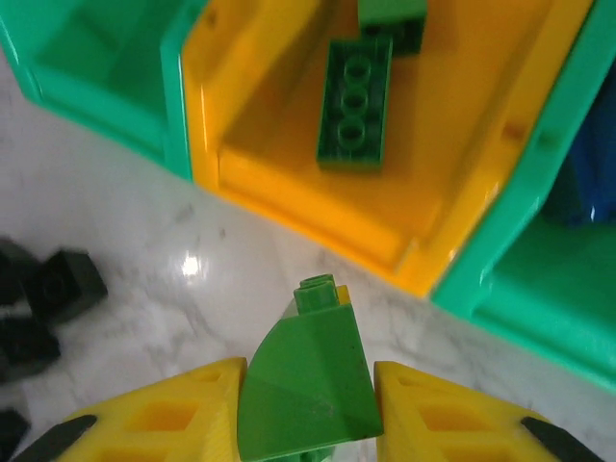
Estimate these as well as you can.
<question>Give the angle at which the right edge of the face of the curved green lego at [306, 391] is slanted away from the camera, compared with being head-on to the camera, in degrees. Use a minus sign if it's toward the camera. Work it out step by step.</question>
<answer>Normal (right, down, forward): (-0.07, -0.19, -0.98)
Result: -5</answer>
